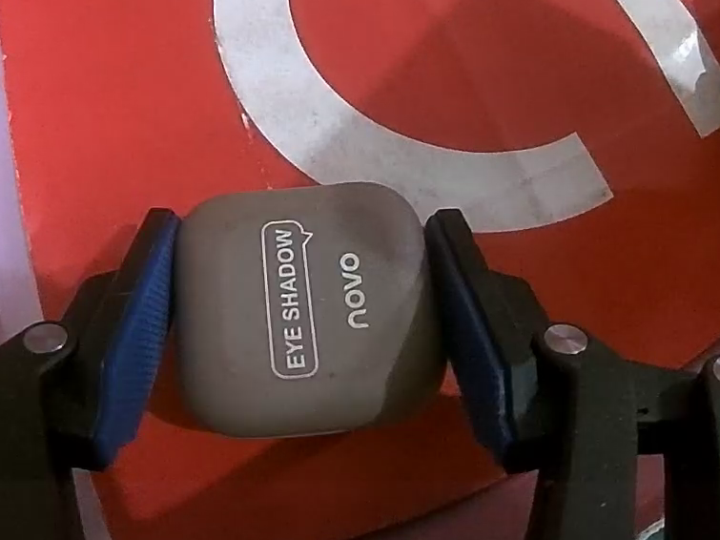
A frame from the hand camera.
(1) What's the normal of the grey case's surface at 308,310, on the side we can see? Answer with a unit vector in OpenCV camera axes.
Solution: (0.10, -0.27, -0.96)
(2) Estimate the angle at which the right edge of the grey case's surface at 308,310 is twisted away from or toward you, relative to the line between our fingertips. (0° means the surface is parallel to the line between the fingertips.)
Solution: 1 degree toward
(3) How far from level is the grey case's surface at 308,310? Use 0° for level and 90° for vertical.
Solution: 7 degrees
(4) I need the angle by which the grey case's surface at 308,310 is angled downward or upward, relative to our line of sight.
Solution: 12 degrees up
